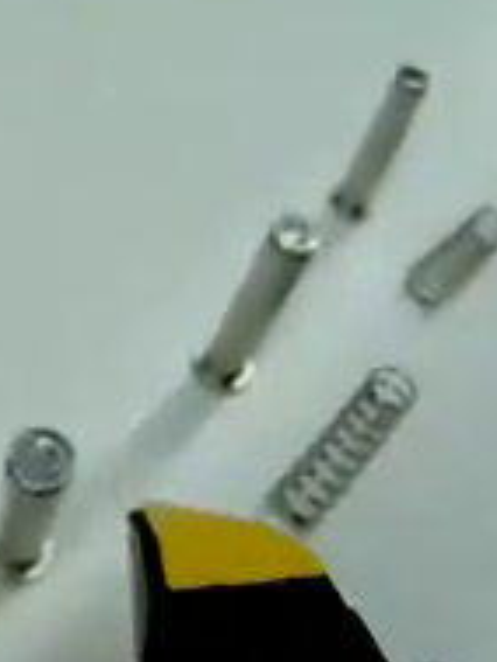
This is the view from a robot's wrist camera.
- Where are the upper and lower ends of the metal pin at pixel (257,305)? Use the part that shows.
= (302,220) and (210,388)
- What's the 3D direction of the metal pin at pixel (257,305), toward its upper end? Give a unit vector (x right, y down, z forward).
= (0.31, -0.55, -0.77)
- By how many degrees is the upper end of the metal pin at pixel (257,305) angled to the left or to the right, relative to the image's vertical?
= 29 degrees right
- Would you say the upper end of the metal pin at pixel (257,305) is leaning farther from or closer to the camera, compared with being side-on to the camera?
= closer
